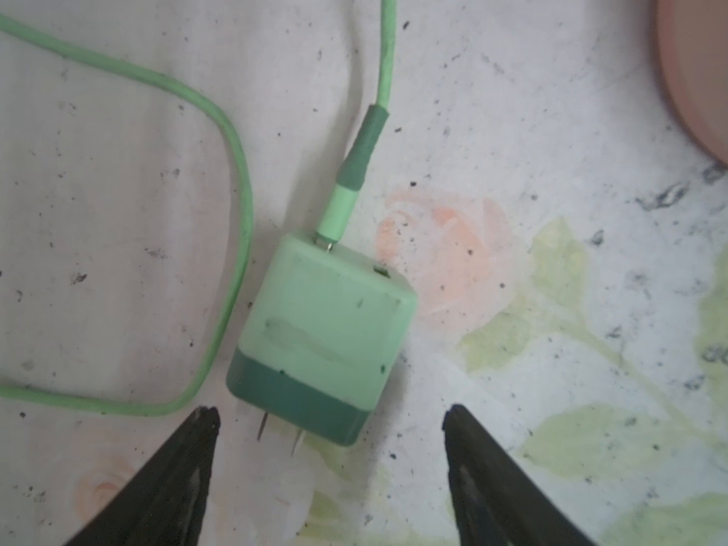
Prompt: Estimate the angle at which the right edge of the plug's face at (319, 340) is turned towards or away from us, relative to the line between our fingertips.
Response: 4° towards

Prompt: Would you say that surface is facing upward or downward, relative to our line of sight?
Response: down

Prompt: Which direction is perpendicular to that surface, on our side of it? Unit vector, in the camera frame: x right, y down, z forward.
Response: (0.03, 0.21, -0.98)

